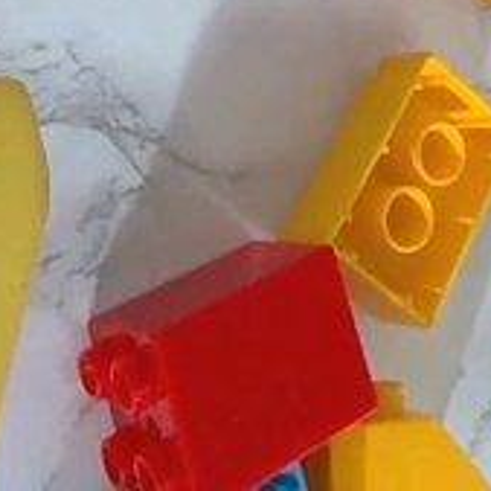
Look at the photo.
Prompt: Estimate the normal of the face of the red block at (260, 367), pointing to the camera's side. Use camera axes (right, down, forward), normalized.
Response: [0.45, 0.01, -0.89]

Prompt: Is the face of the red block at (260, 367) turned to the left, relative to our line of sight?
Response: no

